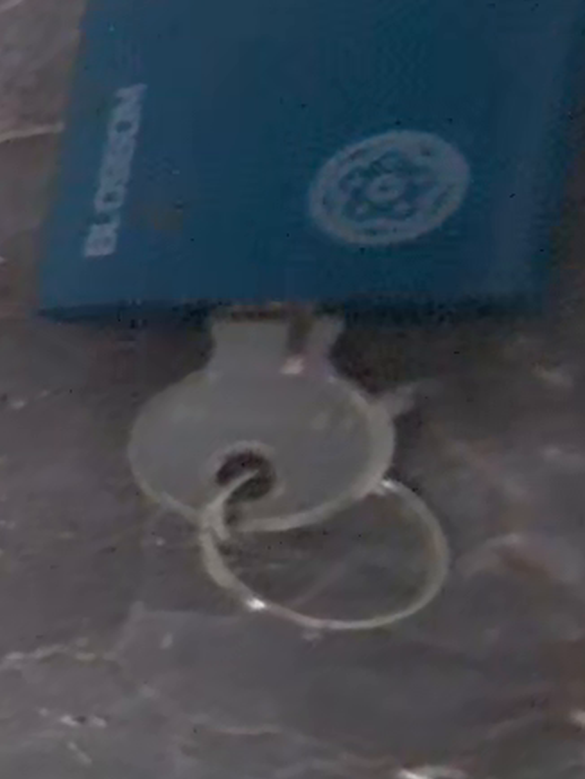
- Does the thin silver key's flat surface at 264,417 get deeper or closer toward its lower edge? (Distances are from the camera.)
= Deeper.
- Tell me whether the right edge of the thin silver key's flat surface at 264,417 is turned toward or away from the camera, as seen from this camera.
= Toward.
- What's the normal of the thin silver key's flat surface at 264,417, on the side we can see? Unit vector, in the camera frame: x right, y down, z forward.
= (-0.15, 0.19, -0.97)
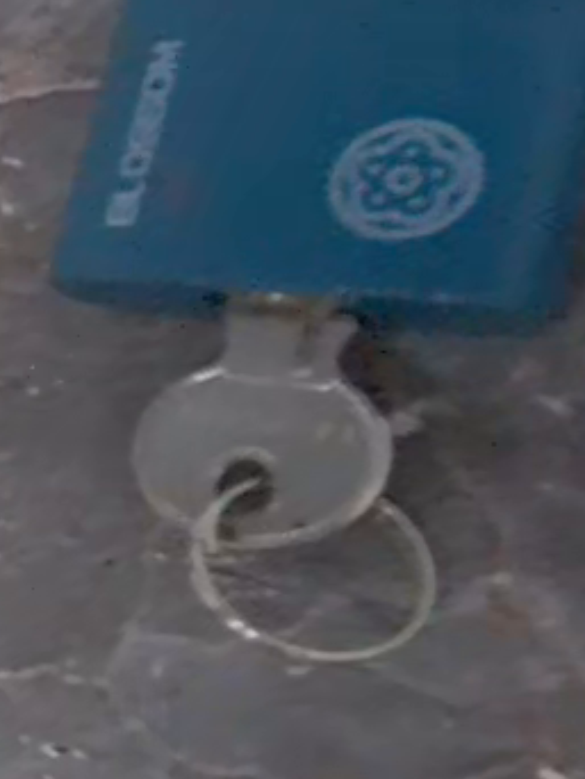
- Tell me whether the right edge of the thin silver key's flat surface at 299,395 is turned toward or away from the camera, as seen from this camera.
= Toward.
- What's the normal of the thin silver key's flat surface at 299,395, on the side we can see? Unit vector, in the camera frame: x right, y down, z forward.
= (-0.27, -0.22, -0.94)
